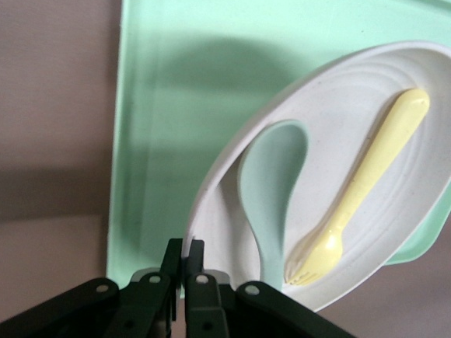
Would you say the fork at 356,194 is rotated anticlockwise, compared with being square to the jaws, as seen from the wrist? no
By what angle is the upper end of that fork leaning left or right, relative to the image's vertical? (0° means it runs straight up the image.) right by 33 deg
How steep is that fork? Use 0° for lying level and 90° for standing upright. 5 deg
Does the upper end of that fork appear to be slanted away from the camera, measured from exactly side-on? no
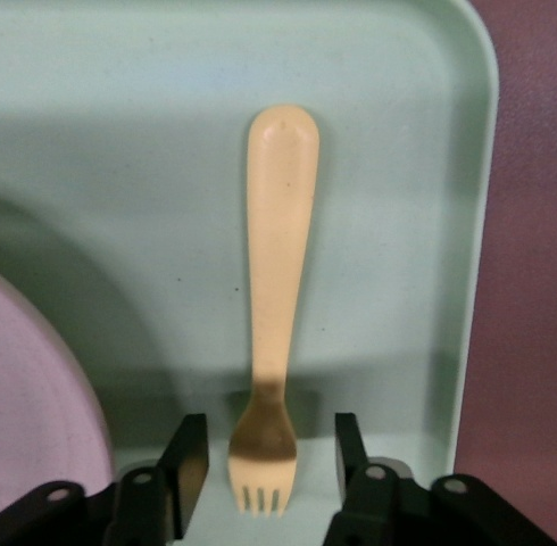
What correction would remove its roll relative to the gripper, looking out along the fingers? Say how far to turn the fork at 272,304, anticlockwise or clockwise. turn it anticlockwise by 4 deg
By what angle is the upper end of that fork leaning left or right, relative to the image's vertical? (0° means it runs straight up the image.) right by 3 deg
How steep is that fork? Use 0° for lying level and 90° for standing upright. 1 deg
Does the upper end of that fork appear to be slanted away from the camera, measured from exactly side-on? no
